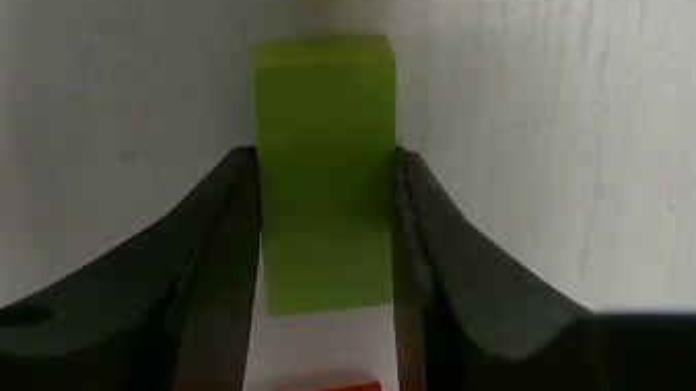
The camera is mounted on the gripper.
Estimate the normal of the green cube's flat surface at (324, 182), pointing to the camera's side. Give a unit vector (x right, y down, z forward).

(0.12, 0.43, -0.90)

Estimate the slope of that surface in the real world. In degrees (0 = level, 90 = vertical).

6°

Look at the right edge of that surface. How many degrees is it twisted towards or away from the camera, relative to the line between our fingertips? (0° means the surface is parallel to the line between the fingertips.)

away from the camera by 8°

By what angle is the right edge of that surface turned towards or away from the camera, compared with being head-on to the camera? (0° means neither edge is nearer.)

away from the camera by 6°

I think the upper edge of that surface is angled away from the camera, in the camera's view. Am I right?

nope

